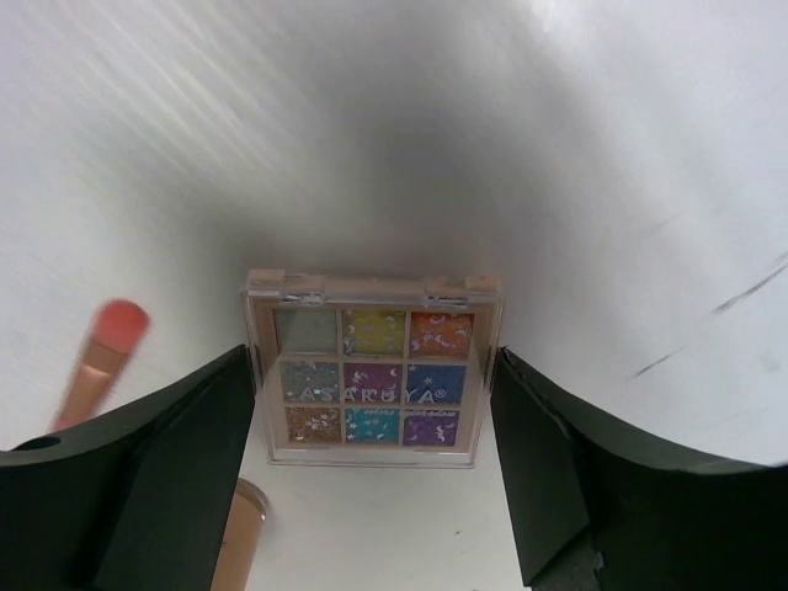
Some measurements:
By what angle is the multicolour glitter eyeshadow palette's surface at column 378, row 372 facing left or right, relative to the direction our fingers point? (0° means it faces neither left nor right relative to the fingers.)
1 deg right

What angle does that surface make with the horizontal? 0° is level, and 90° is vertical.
5 deg

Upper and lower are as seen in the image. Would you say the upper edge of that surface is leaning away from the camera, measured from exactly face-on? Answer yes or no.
no

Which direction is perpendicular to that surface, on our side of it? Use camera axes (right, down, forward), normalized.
(0.01, 0.47, -0.88)

